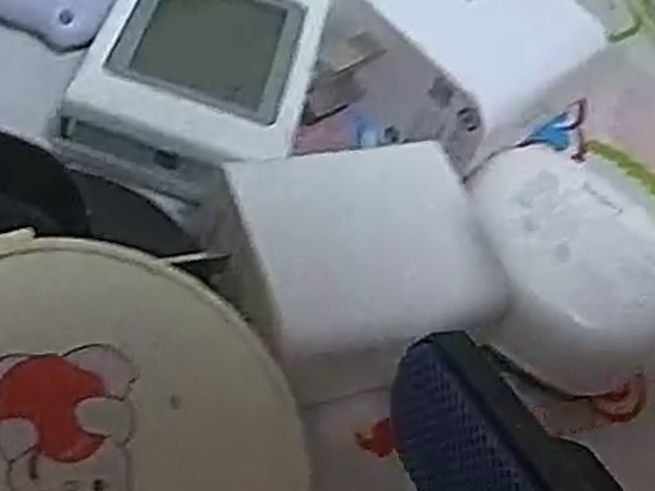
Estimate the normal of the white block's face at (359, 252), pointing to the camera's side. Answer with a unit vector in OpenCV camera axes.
x=0.34, y=-0.53, z=-0.78

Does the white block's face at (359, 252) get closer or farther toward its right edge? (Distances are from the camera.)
farther

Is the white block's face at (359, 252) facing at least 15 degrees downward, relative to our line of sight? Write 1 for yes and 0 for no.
0

